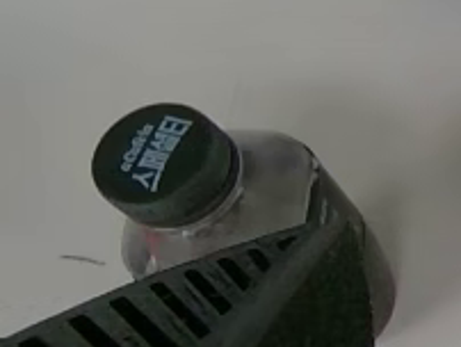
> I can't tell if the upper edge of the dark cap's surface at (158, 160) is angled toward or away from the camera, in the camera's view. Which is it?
away from the camera
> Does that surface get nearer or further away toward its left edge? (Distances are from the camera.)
further away
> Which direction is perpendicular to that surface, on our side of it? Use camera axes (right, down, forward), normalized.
x=-0.41, y=-0.43, z=-0.81
